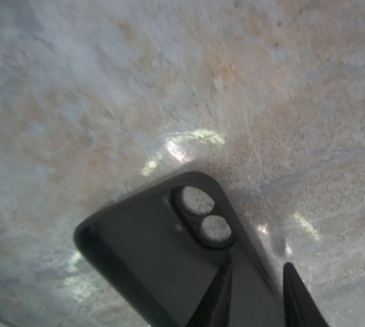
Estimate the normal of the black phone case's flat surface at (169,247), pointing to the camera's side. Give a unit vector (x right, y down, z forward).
(-0.31, 0.34, -0.89)

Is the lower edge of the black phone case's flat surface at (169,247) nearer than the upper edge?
No.

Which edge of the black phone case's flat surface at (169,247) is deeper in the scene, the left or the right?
The left edge.

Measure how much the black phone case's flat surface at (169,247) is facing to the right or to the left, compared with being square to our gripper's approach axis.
To the right by 2°.

